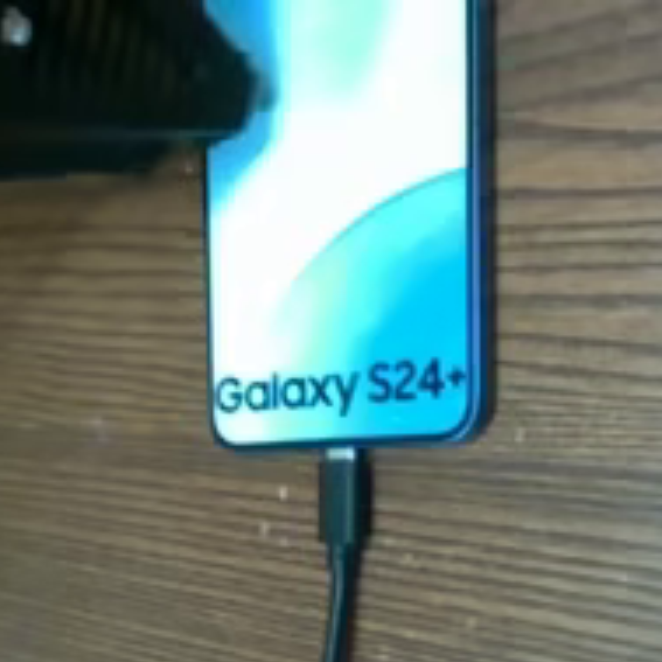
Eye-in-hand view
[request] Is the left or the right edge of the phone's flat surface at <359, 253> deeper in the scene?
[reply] left
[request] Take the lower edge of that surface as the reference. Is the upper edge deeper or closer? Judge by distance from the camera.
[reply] deeper
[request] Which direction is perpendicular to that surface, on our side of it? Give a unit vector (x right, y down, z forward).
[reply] x=-0.56, y=-0.10, z=-0.82
